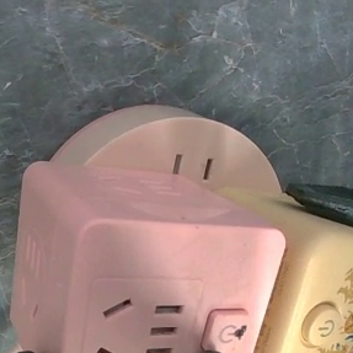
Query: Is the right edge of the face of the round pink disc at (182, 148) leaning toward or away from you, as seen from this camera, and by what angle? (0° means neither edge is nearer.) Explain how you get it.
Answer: Normal (right, down, forward): x=0.37, y=0.21, z=-0.90
Result: 23 degrees away
